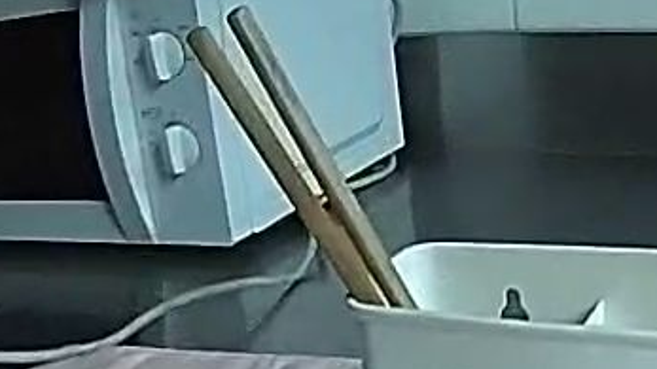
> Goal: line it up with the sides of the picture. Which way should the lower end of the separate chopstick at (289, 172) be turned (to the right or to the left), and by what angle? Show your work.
Ends: lower (385, 315); upper (194, 29)
Result: turn it 34 degrees left
